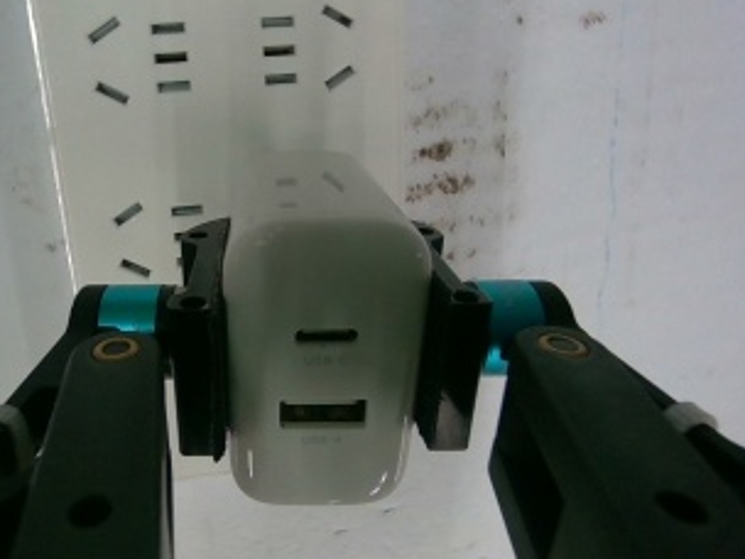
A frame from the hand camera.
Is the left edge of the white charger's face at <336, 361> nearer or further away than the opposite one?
Nearer
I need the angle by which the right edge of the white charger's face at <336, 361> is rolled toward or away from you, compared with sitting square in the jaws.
Away by 1 deg
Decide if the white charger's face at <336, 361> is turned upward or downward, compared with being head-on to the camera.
Down
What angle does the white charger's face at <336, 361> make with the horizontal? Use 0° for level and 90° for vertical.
7 deg
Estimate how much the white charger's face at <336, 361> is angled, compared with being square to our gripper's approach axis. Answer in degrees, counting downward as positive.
2
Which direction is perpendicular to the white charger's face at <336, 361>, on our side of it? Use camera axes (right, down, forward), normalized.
x=0.22, y=0.36, z=-0.91
